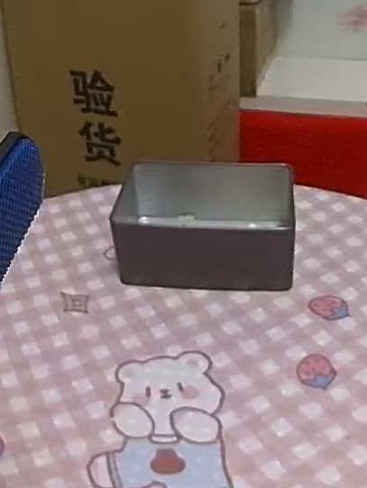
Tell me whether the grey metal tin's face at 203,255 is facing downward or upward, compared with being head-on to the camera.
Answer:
downward
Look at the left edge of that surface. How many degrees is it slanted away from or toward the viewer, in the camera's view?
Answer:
away from the viewer by 7 deg
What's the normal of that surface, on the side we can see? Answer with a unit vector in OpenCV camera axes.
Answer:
x=-0.13, y=0.65, z=-0.75
